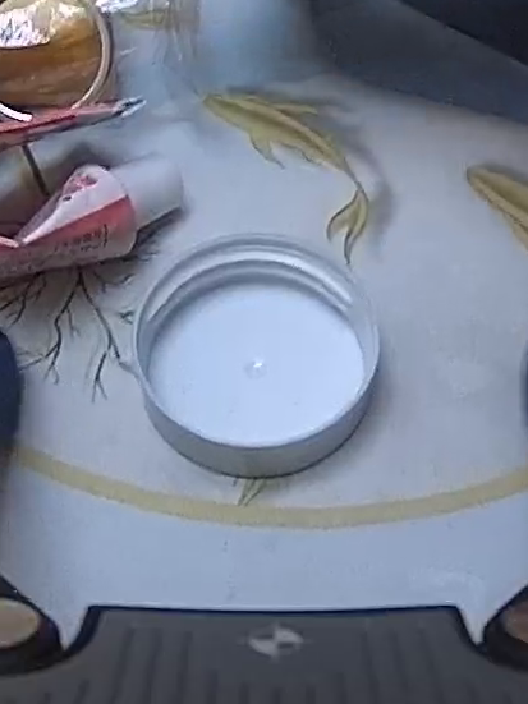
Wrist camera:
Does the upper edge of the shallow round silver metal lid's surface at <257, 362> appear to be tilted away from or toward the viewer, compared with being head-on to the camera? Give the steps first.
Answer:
Normal (right, down, forward): (-0.04, -0.52, -0.85)
Result: away
